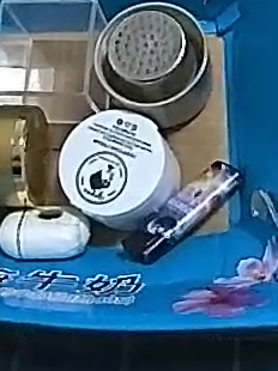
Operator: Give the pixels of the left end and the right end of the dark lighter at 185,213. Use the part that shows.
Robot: 131,257 and 238,169
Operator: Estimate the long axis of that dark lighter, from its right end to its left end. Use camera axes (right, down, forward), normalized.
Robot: [-0.76, 0.60, -0.26]
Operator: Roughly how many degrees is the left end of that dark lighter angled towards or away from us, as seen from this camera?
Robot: Towards by 17°.
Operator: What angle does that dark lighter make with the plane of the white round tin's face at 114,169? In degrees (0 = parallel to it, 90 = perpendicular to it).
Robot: 18°.
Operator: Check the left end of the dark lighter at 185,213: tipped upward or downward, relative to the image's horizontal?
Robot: Down.
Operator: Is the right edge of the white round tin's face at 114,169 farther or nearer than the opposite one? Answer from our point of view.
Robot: Nearer.
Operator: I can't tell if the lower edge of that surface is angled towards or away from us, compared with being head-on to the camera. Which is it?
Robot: Towards.
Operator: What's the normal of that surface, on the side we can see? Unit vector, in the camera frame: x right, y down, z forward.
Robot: [-0.31, -0.28, -0.91]
